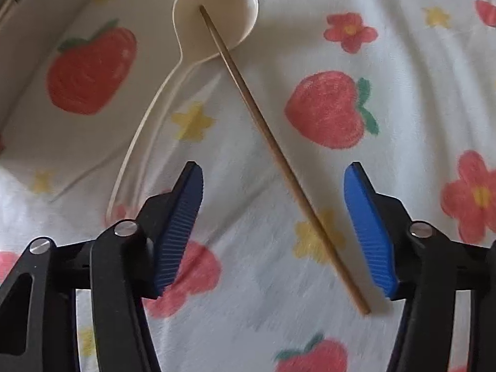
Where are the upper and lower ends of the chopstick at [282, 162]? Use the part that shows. [200, 5] and [367, 314]
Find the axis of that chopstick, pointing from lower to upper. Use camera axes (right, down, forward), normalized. x=-0.43, y=-0.88, z=0.20
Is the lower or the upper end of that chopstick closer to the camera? lower
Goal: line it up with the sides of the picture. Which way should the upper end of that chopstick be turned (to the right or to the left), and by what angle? turn it right by 28°
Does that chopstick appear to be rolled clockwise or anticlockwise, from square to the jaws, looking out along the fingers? anticlockwise
